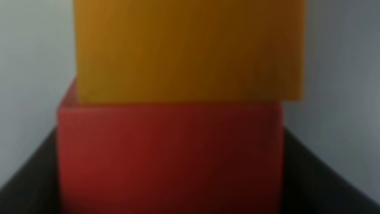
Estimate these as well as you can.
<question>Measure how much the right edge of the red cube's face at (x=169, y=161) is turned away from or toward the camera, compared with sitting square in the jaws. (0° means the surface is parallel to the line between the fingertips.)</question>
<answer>Toward by 3°.</answer>
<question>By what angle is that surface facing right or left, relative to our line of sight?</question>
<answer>Right by 2°.</answer>
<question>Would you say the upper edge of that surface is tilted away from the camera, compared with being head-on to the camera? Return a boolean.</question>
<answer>False</answer>
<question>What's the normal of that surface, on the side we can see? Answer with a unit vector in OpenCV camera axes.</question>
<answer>[0.07, 0.40, -0.91]</answer>
